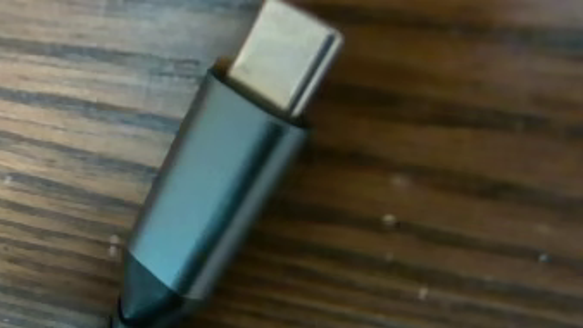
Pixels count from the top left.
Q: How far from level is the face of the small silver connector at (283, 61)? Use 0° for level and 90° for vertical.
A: 9°
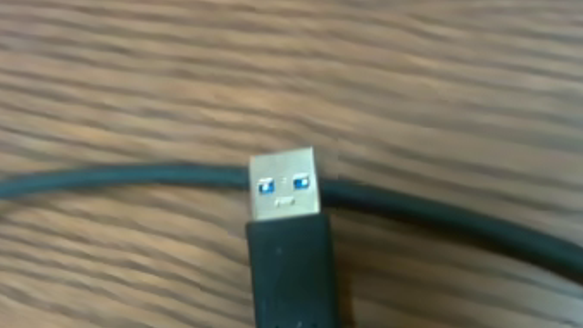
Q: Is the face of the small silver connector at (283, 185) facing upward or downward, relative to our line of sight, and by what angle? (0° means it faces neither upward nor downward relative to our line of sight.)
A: Up by 29°
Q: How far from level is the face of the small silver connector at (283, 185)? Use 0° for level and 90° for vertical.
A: 15°
